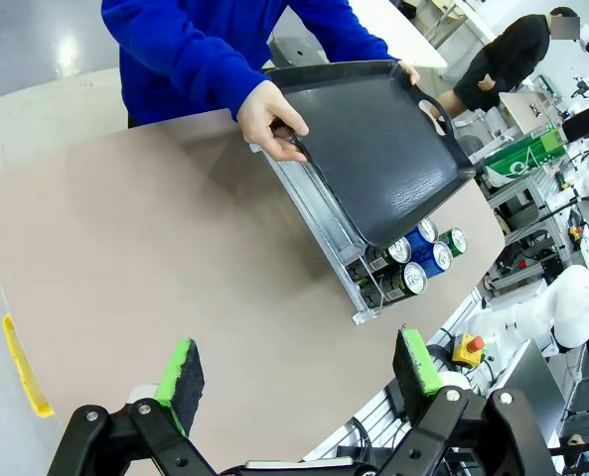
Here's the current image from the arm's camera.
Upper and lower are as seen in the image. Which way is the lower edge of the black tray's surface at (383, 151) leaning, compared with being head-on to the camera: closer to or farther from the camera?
Closer to the camera
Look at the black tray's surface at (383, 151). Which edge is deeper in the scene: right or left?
The right edge
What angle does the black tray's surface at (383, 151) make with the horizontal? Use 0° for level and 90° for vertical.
3°
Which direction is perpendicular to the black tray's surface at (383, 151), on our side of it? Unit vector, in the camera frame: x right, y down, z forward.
[0.45, -0.35, -0.82]
